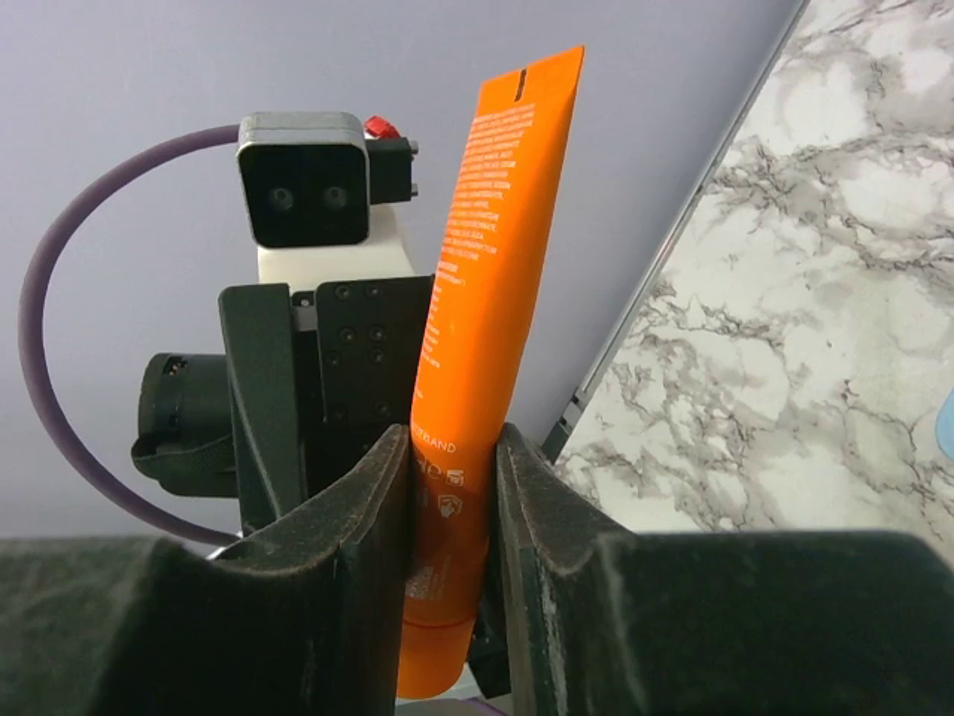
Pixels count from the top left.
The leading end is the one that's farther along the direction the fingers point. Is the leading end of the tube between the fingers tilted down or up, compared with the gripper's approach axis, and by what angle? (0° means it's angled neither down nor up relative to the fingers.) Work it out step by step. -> Ends: upper (x=529, y=37); lower (x=418, y=699)
Axis, lower to upper (right, down, forward): [0.16, -0.98, -0.11]
Fingers: [0.00, -0.76, 0.65]
Result: 47 deg up.
